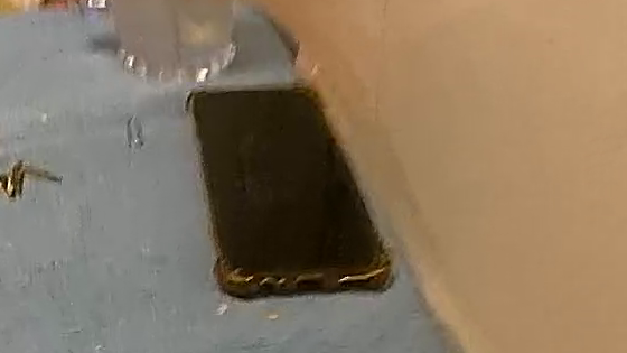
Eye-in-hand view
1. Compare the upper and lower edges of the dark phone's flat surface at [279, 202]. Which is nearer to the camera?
lower
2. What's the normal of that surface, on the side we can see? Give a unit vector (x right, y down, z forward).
(0.07, -0.80, -0.59)
